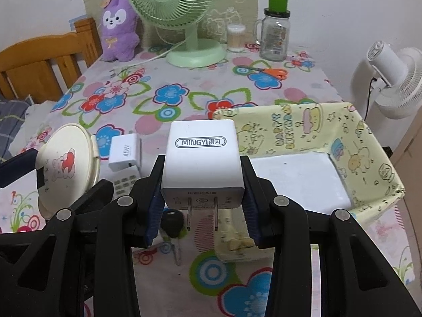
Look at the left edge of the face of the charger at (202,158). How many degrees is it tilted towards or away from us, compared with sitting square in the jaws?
4 degrees away
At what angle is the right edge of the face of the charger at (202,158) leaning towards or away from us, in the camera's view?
4 degrees towards
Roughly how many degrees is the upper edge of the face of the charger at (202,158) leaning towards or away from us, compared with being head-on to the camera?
31 degrees away
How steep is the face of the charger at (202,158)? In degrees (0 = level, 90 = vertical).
6 degrees
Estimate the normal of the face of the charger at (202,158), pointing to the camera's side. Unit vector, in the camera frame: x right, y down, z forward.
(-0.03, -0.52, -0.85)
